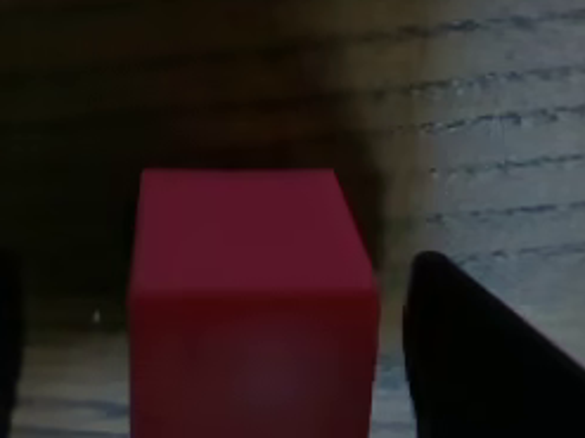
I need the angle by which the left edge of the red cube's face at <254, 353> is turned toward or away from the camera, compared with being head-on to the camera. toward by 5°
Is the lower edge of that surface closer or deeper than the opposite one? deeper
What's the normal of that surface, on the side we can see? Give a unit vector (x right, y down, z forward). [0.13, 0.42, -0.90]
